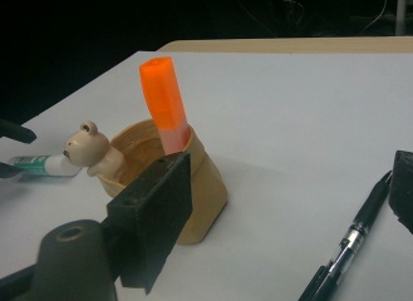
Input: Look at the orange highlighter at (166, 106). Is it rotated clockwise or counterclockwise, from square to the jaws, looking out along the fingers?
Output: Counterclockwise.
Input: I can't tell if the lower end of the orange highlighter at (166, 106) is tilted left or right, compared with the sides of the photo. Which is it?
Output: Right.
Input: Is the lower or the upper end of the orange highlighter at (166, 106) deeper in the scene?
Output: Lower.
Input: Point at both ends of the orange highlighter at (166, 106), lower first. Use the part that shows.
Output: (180, 150) and (151, 58)
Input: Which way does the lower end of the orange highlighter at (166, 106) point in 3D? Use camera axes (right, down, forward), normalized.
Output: [0.23, 0.87, 0.44]
